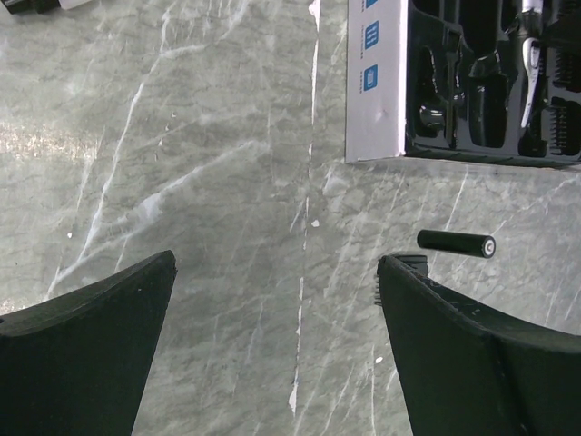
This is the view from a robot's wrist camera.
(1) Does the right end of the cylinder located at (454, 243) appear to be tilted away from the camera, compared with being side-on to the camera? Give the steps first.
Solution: Ends: right (495, 248); left (417, 237)
Axis, left to right (right, down, forward): (0.44, 0.06, -0.90)
Result: no
